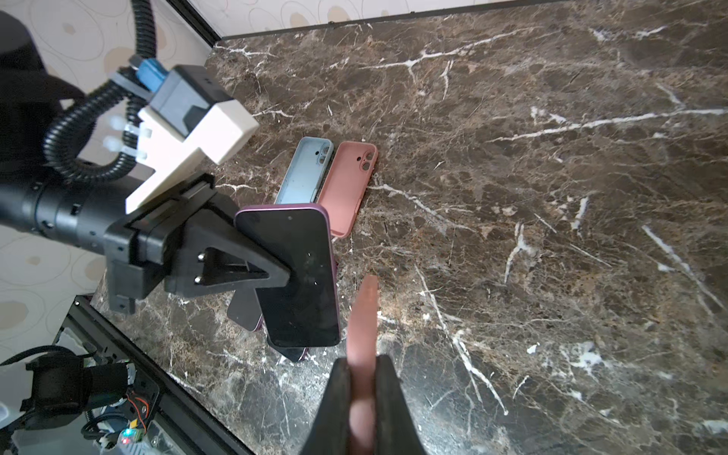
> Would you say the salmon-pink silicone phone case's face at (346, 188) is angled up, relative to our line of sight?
yes
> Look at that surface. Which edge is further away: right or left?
the left edge
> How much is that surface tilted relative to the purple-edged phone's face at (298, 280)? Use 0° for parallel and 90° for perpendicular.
49°
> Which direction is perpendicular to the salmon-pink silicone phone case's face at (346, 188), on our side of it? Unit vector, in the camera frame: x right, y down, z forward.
[-0.36, -0.29, -0.89]
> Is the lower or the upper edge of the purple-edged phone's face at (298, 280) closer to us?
the upper edge
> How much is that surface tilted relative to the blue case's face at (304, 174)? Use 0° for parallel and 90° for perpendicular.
49°
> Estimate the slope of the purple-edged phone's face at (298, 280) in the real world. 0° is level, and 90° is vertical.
49°
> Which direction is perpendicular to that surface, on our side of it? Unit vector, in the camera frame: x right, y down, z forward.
[-0.01, 0.46, -0.89]
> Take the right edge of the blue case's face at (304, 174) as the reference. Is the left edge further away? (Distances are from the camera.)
yes
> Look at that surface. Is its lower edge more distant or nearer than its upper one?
nearer
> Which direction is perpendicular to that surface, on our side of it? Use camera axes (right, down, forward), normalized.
[-0.37, -0.29, -0.88]
